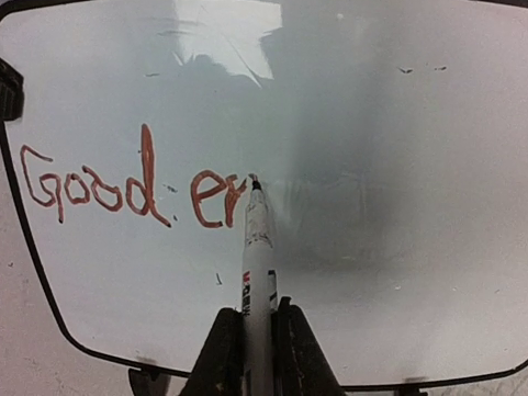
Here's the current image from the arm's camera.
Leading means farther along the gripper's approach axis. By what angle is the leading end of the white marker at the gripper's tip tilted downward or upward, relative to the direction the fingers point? 4° downward
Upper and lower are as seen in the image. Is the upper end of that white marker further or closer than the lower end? further
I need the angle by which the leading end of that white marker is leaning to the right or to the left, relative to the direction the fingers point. 1° to the right
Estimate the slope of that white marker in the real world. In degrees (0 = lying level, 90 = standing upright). 28°
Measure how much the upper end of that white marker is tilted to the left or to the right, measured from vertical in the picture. 1° to the right
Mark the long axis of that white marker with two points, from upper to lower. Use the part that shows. (260, 174) and (258, 395)
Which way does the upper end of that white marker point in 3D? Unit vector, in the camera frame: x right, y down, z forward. (0.00, -0.53, 0.85)
